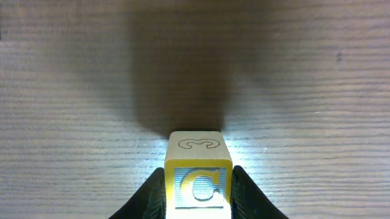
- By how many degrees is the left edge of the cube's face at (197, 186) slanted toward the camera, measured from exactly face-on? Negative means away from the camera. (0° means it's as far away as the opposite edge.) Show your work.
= Normal (right, down, forward): (0.04, 0.13, -0.99)
Result: 3
